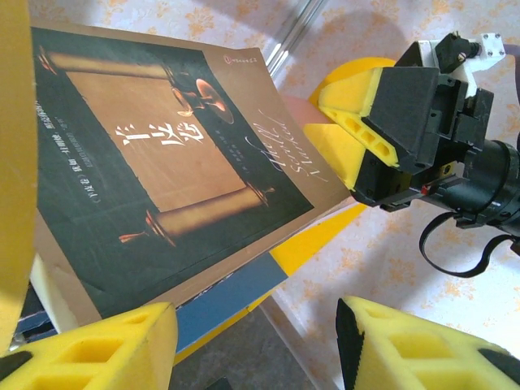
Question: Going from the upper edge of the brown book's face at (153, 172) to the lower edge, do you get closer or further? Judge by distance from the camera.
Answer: Closer.

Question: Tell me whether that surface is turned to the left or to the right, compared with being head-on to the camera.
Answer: Right.

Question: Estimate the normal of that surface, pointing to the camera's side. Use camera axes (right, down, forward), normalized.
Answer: [0.59, -0.55, -0.59]

